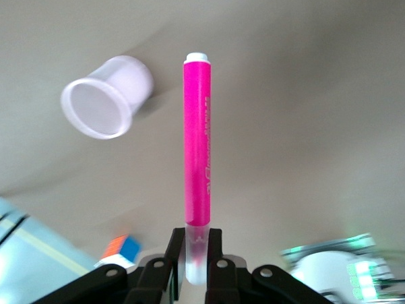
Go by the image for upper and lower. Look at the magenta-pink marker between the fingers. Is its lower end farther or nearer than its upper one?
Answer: farther
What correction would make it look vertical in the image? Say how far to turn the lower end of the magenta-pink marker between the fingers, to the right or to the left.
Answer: 0 deg
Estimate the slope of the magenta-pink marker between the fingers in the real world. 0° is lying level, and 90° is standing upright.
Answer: 27 deg
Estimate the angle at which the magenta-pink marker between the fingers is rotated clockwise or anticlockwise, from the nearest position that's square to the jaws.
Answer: clockwise by 1 deg
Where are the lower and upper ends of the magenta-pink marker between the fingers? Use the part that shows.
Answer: [197, 284] and [196, 52]
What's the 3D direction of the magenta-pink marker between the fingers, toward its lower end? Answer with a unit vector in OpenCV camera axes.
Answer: (0.00, 0.98, 0.21)
